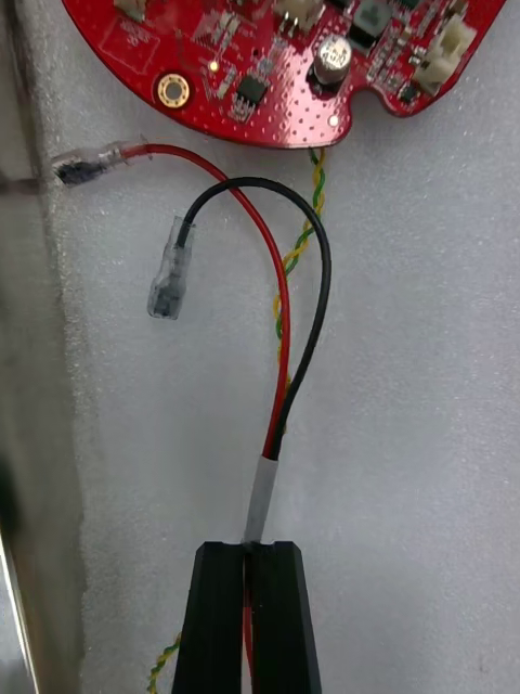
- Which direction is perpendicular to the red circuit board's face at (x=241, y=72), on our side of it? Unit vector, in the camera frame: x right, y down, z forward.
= (-0.01, 0.18, -0.98)
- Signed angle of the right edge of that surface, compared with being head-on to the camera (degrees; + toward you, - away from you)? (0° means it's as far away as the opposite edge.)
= 3
